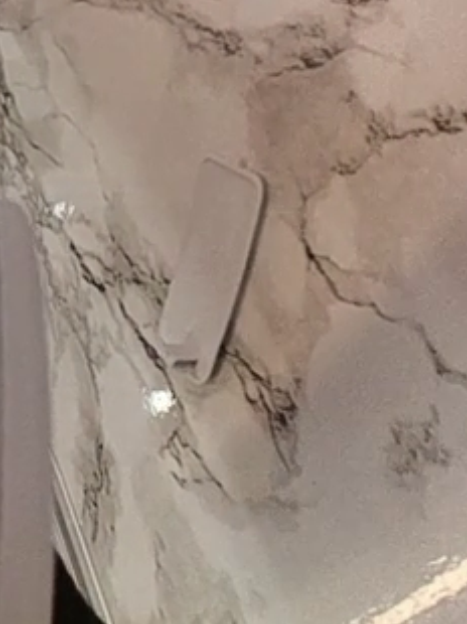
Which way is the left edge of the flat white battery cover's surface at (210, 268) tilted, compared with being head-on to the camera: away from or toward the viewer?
Away.
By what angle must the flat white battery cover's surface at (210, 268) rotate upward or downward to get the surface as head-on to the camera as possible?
Turn it up by 3 degrees.
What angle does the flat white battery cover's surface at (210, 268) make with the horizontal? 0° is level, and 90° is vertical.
1 degree.
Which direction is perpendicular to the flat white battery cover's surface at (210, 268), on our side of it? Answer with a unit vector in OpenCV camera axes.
x=-0.74, y=0.07, z=-0.67
